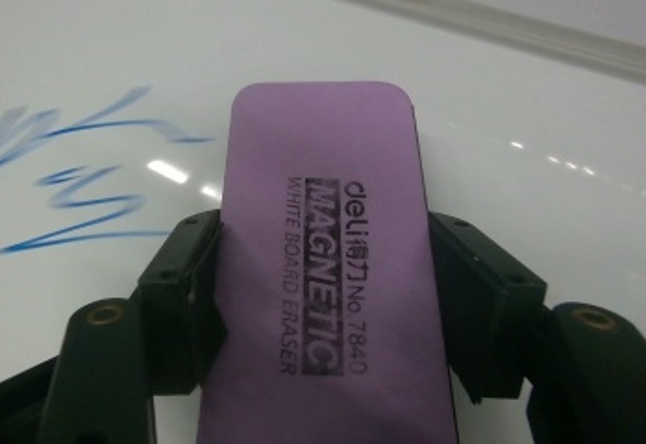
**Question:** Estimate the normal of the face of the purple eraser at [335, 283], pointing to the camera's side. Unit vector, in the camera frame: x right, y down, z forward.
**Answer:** x=0.05, y=-0.35, z=-0.93

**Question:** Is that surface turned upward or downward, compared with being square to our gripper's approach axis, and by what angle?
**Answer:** Up by 39 degrees.

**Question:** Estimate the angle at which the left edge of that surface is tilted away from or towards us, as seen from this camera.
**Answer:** Towards by 5 degrees.

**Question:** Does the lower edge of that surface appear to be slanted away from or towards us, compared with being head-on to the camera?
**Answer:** Towards.

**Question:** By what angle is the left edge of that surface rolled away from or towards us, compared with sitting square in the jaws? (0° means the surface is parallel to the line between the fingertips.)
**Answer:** Away by 3 degrees.

